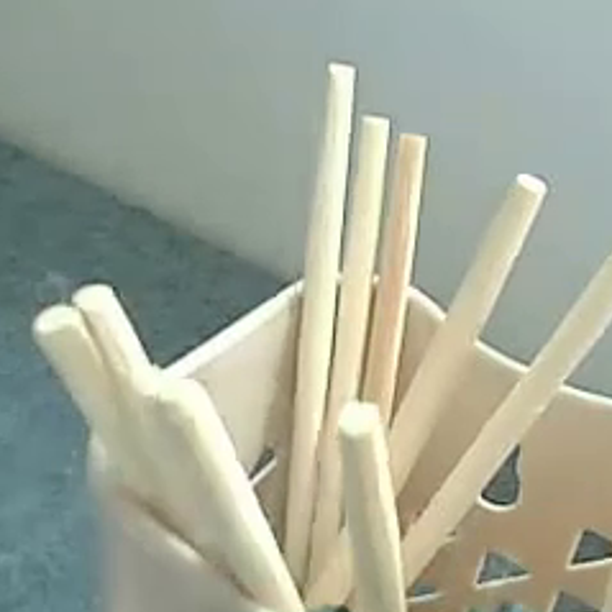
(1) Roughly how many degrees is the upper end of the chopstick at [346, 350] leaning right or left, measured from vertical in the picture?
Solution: 8 degrees right
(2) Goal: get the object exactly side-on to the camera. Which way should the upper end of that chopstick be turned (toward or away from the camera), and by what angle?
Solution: turn it 27 degrees away from the camera
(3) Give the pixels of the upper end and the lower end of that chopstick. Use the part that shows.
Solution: [378, 117] and [315, 578]
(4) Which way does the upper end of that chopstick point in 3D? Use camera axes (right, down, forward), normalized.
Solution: (0.11, -0.91, -0.41)
